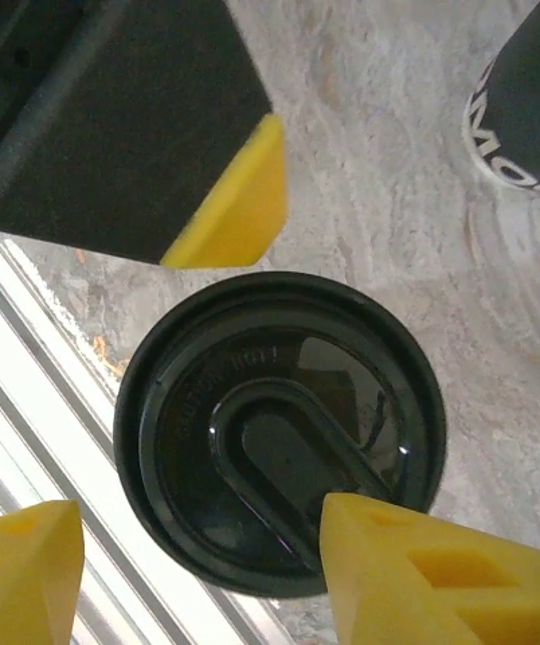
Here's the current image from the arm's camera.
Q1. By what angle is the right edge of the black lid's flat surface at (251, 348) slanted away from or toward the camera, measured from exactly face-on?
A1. Away by 4°.

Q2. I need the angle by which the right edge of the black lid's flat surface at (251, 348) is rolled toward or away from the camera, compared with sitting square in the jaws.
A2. Toward by 2°.

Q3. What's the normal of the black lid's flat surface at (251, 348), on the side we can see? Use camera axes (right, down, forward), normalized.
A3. [0.10, -0.02, -1.00]

